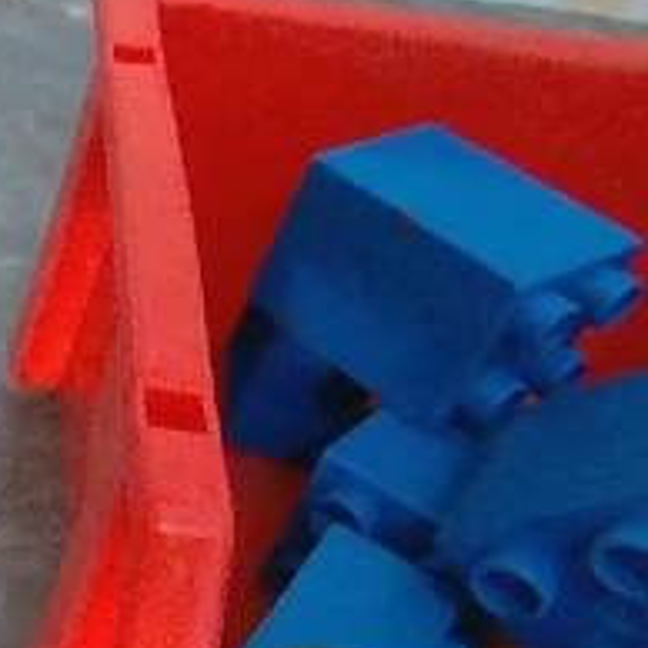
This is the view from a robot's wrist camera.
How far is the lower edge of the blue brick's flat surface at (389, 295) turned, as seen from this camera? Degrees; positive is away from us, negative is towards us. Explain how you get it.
Normal (right, down, forward): [-0.60, 0.19, -0.78]
Result: 12

